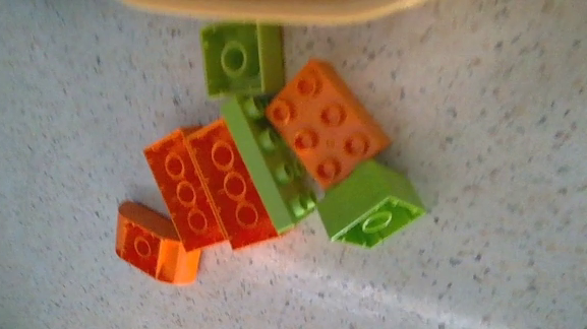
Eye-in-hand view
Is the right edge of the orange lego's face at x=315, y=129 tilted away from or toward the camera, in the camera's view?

toward

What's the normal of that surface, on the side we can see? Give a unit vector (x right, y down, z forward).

x=-0.36, y=0.09, z=-0.93

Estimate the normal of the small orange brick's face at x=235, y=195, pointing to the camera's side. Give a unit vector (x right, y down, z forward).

x=-0.41, y=0.11, z=-0.91

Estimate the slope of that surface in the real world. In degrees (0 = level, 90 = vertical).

2 deg

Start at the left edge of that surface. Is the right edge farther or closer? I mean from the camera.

closer

